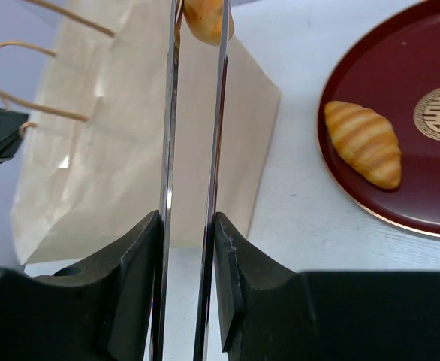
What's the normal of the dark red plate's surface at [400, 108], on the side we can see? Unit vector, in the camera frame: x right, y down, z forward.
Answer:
x=-0.48, y=-0.26, z=-0.84
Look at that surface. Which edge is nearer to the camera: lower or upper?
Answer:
The lower edge
